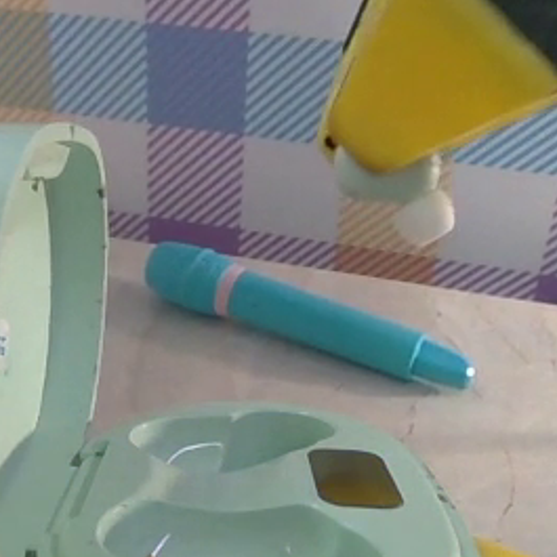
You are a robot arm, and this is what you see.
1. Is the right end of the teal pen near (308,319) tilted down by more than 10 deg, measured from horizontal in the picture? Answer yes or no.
Yes.
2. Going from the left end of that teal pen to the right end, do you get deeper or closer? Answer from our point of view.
Closer.
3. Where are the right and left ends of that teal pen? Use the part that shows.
(473,378) and (147,261)
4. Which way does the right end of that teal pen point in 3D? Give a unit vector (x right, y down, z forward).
(0.89, 0.31, -0.32)
